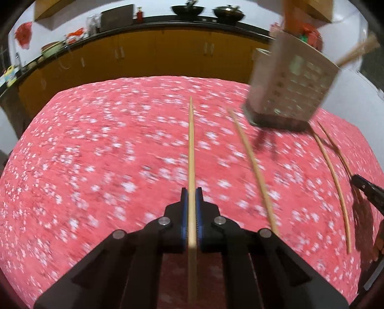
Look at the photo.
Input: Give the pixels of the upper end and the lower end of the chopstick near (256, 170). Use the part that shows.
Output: (228, 107) and (276, 236)
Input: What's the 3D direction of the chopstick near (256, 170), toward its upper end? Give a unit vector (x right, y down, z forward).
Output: (-0.10, -0.78, 0.61)
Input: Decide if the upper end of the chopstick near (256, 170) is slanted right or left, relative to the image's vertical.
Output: left
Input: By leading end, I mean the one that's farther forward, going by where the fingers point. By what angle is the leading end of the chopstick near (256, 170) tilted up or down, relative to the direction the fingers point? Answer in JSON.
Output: {"direction": "up", "degrees": 37}
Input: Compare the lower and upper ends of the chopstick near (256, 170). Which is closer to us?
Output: lower
